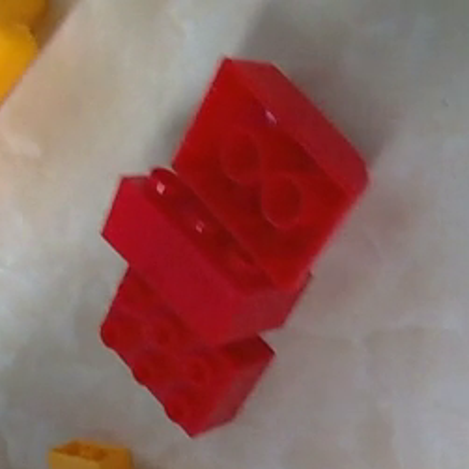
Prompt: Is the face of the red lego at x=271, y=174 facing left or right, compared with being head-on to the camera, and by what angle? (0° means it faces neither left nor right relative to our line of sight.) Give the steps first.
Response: Normal (right, down, forward): [-0.62, 0.07, -0.78]
Result: 36 degrees left.

